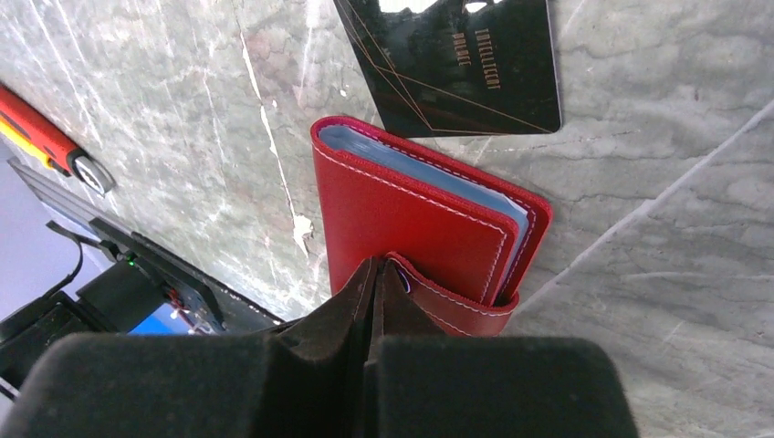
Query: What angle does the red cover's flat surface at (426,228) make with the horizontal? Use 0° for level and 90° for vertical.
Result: 3 degrees
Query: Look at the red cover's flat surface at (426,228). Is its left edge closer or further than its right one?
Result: further
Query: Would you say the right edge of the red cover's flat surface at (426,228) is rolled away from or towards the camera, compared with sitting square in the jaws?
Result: towards the camera
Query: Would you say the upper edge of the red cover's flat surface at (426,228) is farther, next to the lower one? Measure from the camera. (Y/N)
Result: N
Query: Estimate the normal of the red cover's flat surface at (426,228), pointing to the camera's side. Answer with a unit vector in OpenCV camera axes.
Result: (-0.54, 0.56, -0.62)
